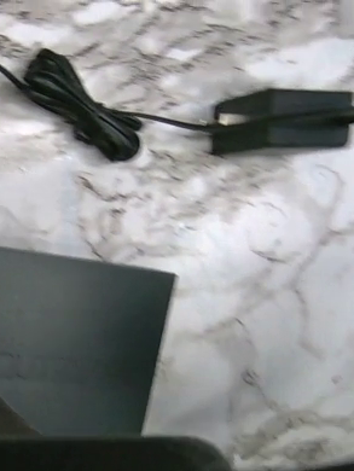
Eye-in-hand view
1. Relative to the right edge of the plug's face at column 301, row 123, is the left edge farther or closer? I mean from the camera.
closer
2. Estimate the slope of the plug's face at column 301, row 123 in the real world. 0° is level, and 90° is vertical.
5°
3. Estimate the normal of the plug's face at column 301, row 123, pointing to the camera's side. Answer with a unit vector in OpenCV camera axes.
(0.58, 0.13, -0.80)
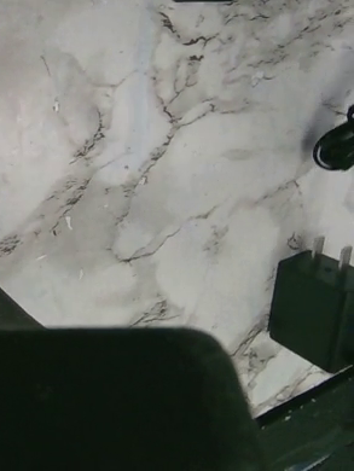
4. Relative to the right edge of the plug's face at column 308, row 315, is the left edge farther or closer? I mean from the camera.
farther
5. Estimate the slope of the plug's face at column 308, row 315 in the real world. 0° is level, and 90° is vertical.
77°
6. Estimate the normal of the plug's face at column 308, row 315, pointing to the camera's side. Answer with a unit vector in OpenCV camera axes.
(-0.54, 0.40, -0.74)
